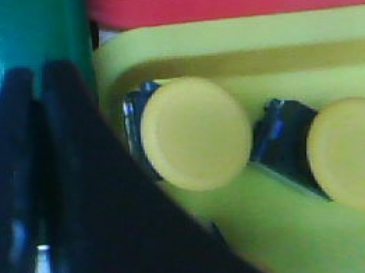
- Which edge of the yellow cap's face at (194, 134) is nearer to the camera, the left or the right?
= the left edge
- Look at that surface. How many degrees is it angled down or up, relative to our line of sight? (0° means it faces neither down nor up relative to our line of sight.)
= 1° down
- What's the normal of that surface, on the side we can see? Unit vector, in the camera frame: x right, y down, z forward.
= [0.21, 0.02, -0.98]
